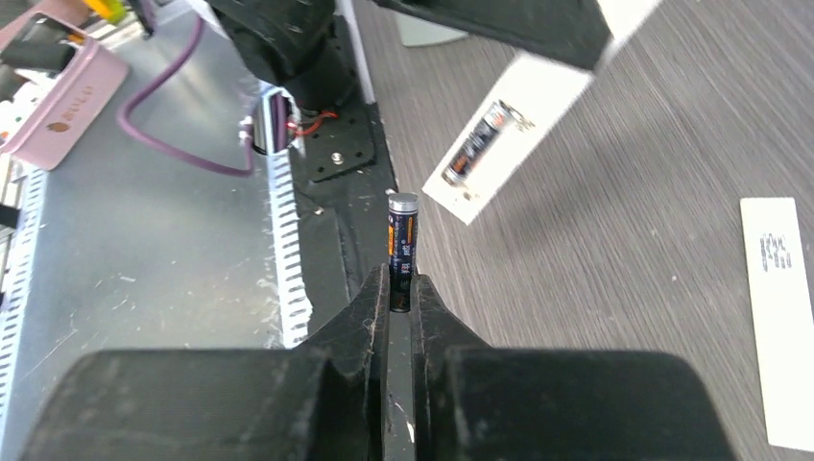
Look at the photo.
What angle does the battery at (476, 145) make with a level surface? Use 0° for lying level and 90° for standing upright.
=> 33 deg
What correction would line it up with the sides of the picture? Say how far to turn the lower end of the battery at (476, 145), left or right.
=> Turn it 37 deg right
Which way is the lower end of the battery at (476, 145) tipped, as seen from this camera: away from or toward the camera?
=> Away from the camera
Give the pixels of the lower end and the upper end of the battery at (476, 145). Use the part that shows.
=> (448, 183) and (506, 105)
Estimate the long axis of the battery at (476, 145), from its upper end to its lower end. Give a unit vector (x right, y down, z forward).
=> [-0.50, 0.68, 0.54]
